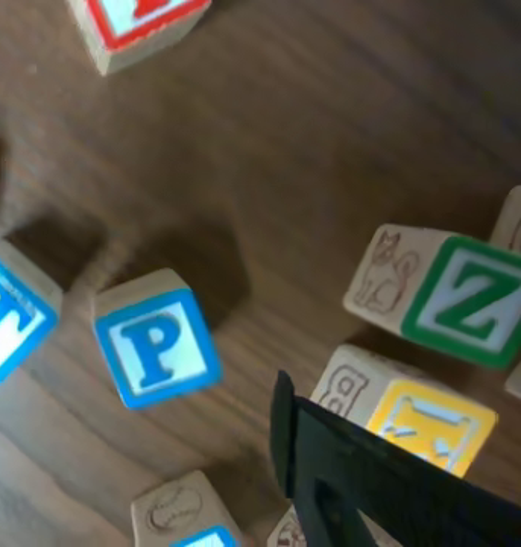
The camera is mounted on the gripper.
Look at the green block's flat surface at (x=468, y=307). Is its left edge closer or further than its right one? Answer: Closer.
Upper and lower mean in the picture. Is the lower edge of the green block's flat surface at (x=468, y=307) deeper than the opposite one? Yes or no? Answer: Yes.
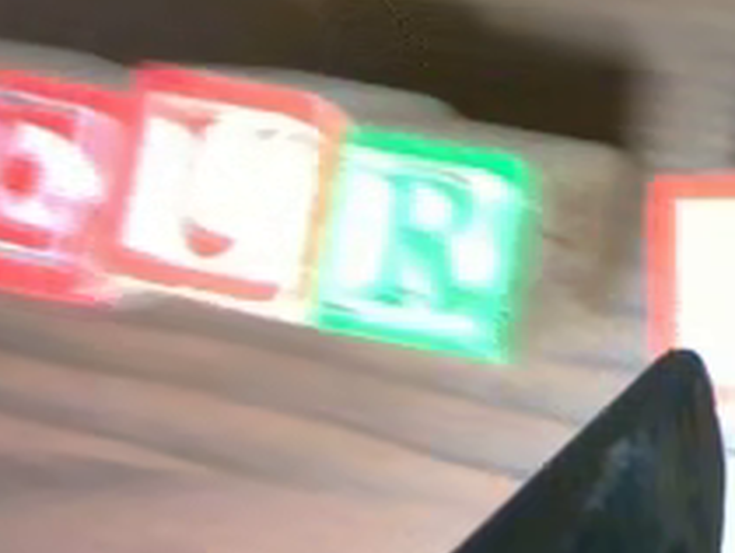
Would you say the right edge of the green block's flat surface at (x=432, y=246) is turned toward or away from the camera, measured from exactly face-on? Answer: Toward the camera.
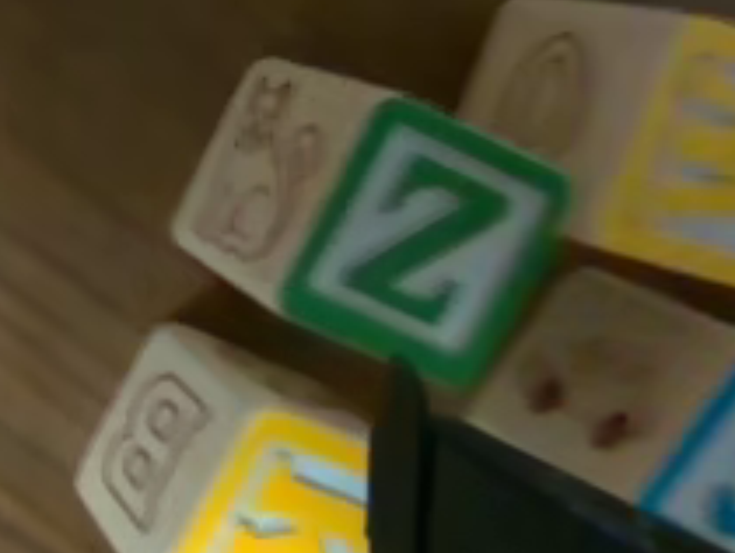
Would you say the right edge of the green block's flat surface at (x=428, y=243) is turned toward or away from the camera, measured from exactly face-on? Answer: Away from the camera.
